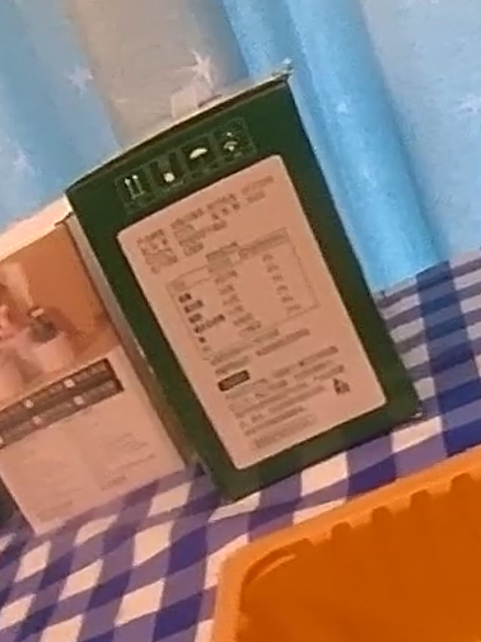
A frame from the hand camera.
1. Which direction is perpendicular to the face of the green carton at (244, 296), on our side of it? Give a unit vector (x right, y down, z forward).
[-0.05, 0.30, -0.95]
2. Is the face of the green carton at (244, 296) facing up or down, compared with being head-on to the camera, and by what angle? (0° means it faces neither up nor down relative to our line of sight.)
16° down
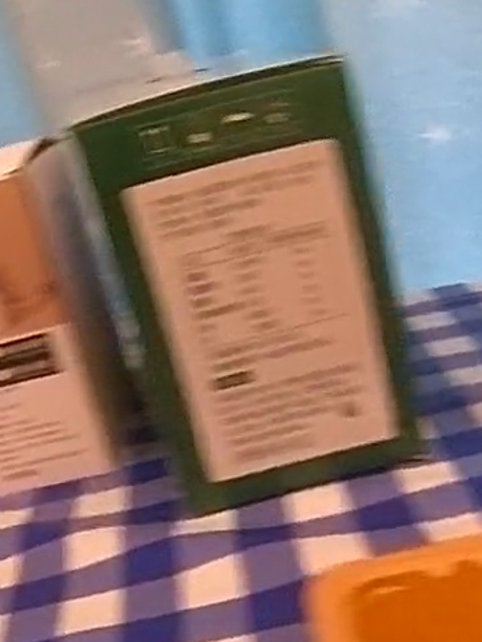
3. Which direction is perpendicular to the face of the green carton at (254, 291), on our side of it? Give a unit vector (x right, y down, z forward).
[0.13, 0.27, -0.95]
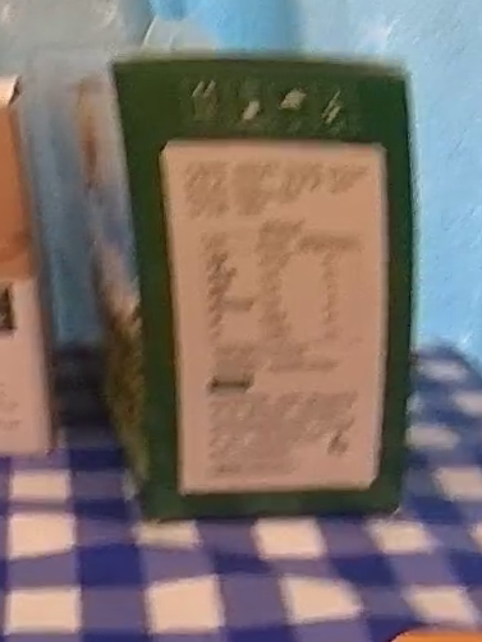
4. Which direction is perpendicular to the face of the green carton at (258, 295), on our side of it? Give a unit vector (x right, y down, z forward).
[0.26, 0.29, -0.92]
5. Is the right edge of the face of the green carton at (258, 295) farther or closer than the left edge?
Farther
